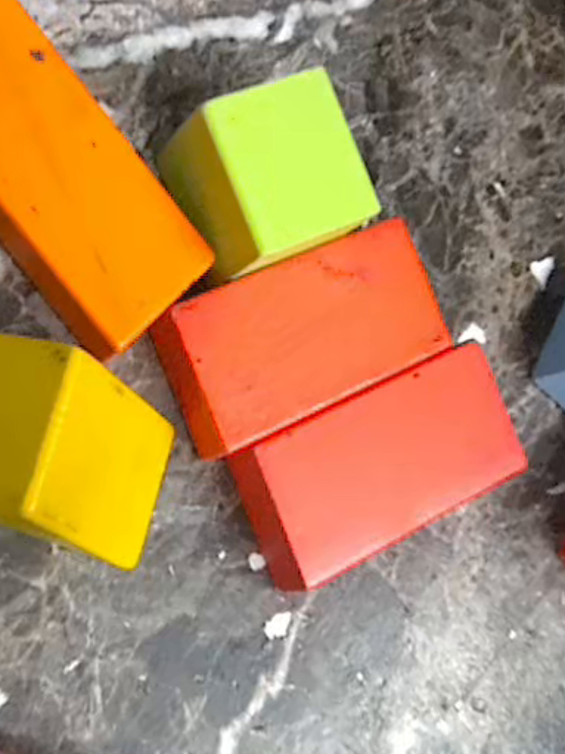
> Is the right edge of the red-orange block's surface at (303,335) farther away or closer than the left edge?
Farther away.
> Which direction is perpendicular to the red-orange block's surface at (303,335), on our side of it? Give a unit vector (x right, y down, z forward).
x=0.41, y=-0.19, z=-0.89
